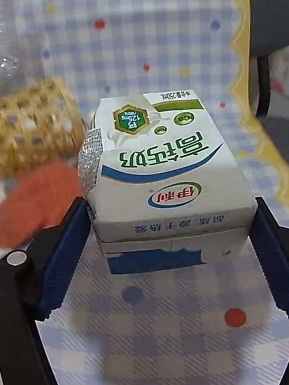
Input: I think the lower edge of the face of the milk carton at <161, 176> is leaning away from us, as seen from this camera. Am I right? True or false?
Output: false
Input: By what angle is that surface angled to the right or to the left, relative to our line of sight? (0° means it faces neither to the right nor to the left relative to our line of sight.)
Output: 11° left
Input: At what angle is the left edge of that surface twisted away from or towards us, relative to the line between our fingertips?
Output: 6° away
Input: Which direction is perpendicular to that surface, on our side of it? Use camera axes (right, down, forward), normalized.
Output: x=-0.16, y=-0.73, z=-0.66
